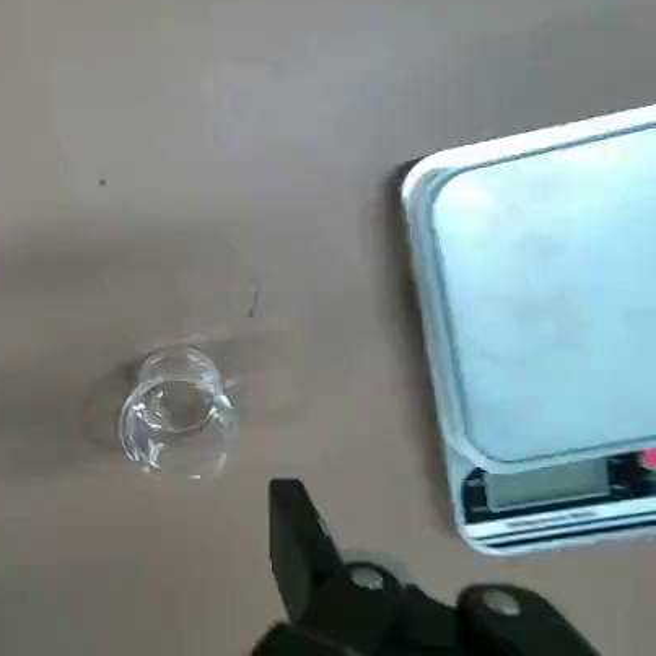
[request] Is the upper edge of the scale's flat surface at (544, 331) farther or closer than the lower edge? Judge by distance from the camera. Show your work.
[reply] Normal (right, down, forward): (0.22, 0.26, -0.94)
Result: Closer.
